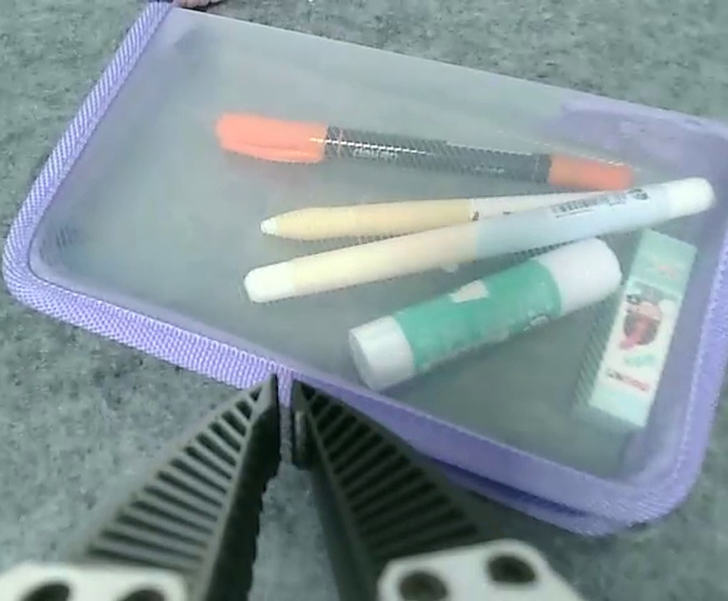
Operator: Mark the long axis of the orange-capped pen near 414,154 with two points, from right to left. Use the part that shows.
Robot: 632,180 and 215,130
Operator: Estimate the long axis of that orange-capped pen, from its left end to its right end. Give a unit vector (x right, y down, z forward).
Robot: (0.99, 0.13, 0.01)
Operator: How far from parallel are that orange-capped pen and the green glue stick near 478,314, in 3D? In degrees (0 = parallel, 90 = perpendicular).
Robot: 31 degrees
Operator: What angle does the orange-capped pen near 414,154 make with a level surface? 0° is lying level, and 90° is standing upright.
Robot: 2 degrees
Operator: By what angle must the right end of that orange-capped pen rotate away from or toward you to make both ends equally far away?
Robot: Turn it toward me by 4 degrees
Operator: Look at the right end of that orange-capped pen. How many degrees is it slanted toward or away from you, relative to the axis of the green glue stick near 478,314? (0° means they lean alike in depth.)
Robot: Toward by 17 degrees
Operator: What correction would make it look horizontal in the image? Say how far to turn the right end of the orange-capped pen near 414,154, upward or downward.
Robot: Turn it up by 7 degrees
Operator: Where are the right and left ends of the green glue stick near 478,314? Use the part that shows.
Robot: 616,257 and 355,365
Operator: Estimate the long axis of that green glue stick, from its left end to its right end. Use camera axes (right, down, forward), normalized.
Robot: (0.91, -0.36, 0.19)
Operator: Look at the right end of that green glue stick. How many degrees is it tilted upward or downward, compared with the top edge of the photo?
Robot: Up by 22 degrees
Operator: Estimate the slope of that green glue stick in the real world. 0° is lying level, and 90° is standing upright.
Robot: 1 degree
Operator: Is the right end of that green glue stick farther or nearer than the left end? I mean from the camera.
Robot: Farther
